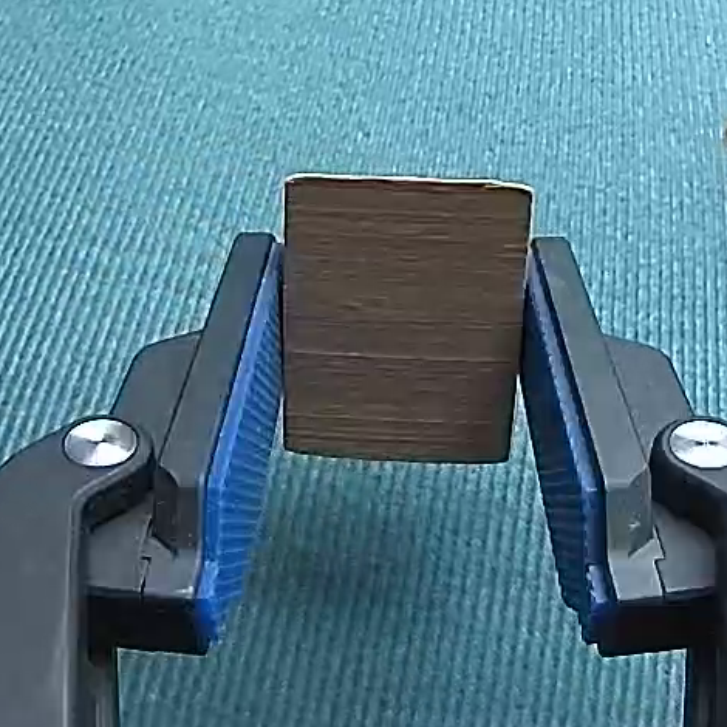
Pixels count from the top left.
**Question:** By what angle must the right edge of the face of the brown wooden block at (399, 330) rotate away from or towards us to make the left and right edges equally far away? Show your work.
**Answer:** Normal (right, down, forward): [-0.05, 0.46, -0.89]
Result: Turn it away from us by 1 degree

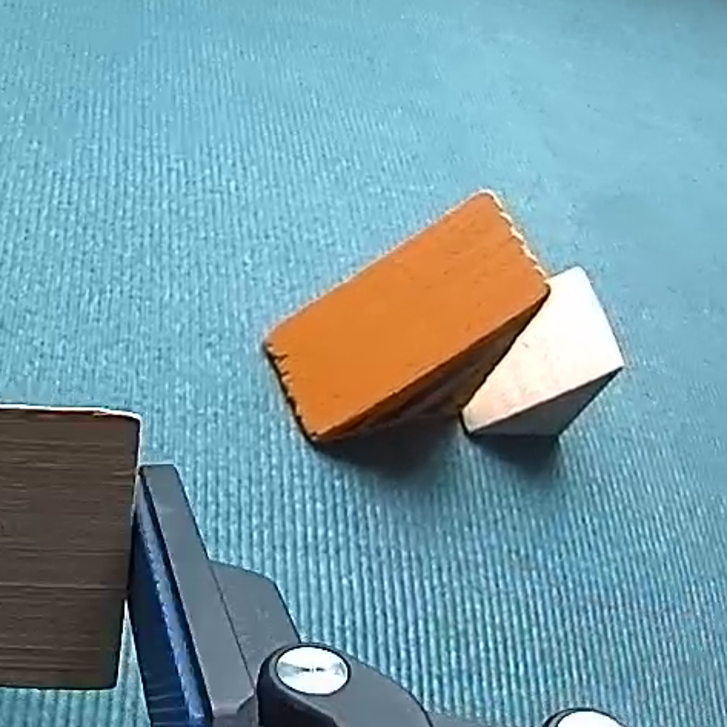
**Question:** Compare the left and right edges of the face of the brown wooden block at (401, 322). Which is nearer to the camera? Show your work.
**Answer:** Normal (right, down, forward): [-0.32, -0.33, -0.89]
Result: Right

